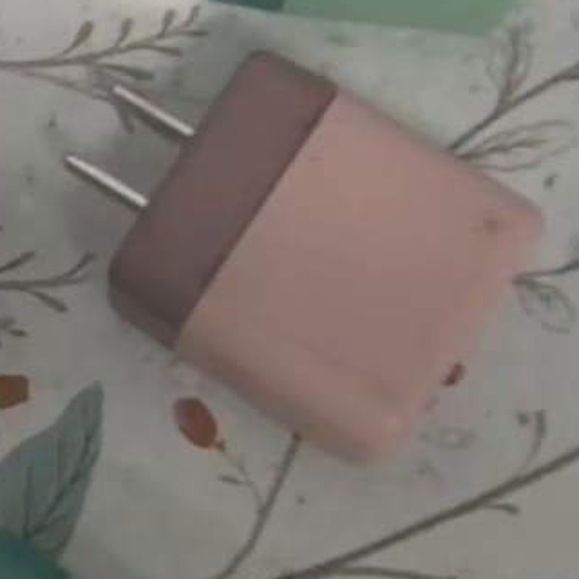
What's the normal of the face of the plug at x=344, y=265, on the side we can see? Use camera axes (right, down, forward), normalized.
(0.14, -0.17, -0.98)
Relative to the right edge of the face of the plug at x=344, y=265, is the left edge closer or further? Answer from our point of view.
closer
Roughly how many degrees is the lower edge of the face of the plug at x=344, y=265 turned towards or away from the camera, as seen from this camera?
towards by 11 degrees
